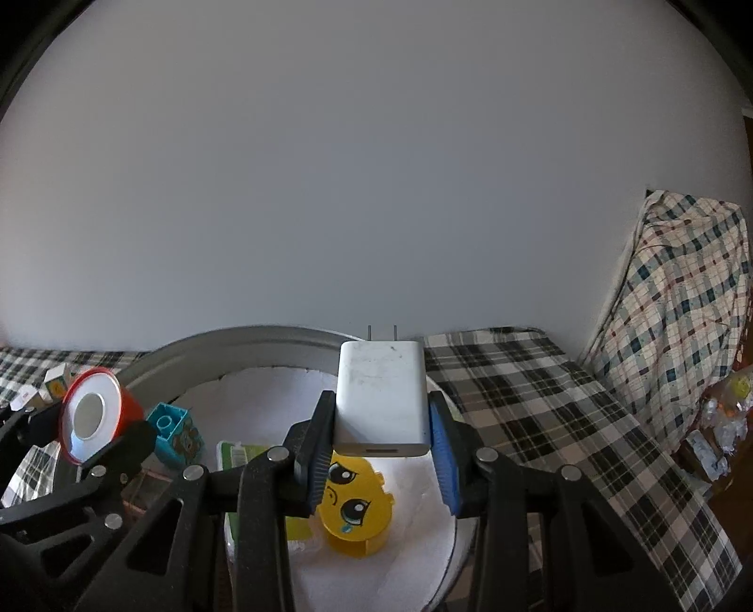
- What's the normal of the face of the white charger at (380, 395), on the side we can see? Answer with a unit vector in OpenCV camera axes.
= [-0.09, -0.67, -0.74]
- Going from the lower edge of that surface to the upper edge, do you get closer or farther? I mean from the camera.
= Farther
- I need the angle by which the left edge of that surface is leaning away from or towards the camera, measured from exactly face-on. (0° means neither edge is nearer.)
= 5° away from the camera
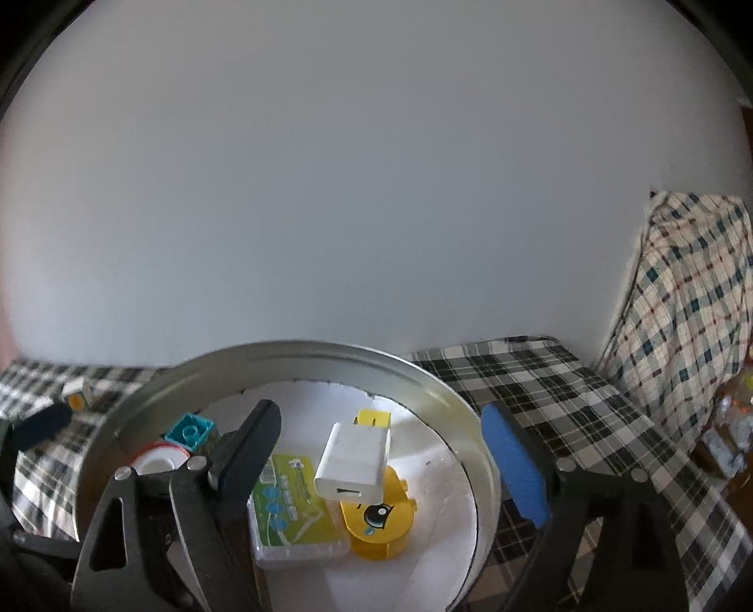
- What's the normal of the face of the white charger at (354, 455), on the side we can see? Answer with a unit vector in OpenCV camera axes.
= [0.01, -0.95, -0.33]
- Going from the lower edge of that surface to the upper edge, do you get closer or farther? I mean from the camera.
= Farther
